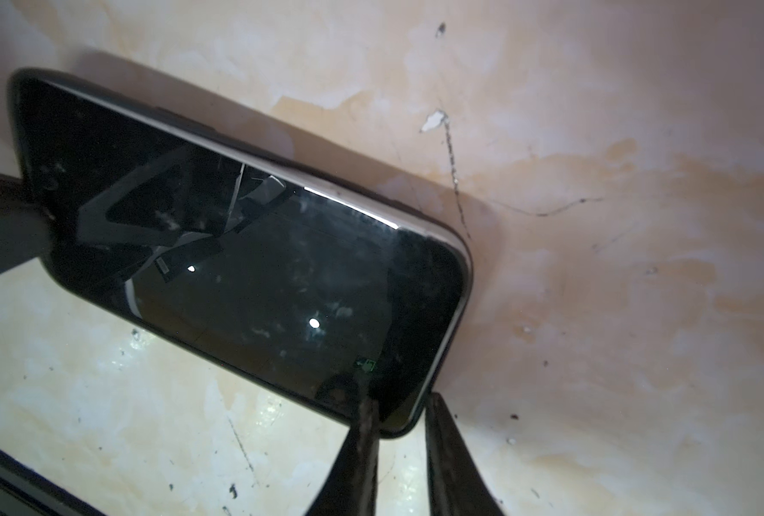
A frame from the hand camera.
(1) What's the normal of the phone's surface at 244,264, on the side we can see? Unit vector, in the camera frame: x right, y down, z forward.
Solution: [-0.25, 0.31, -0.92]
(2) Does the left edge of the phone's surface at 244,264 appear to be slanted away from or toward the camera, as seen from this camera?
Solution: Away
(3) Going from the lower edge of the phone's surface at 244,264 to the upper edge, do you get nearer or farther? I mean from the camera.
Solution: Nearer
